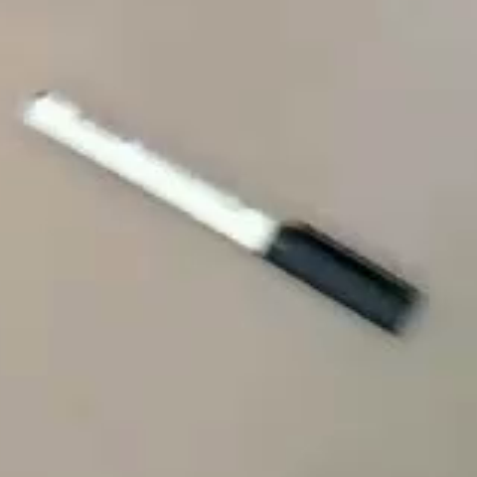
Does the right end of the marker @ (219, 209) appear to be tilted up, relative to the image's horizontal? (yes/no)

No

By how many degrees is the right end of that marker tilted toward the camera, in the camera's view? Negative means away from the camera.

15

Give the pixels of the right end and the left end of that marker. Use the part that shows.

(412, 314) and (24, 109)

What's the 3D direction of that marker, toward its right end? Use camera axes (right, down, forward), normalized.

(0.86, 0.47, -0.21)

